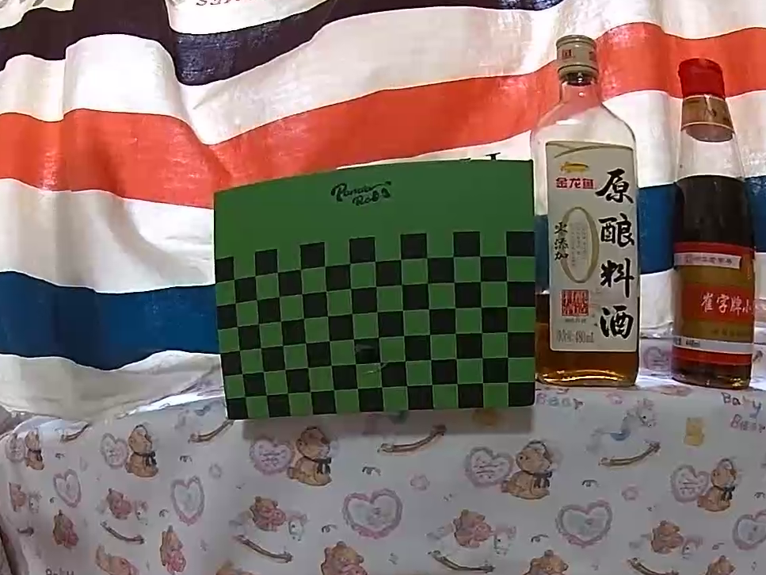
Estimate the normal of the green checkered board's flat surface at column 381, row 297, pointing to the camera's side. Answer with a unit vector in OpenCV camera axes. [-0.15, -0.01, -0.99]
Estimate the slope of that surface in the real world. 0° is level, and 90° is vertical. 86°.
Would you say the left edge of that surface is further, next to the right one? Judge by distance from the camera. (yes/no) Yes.
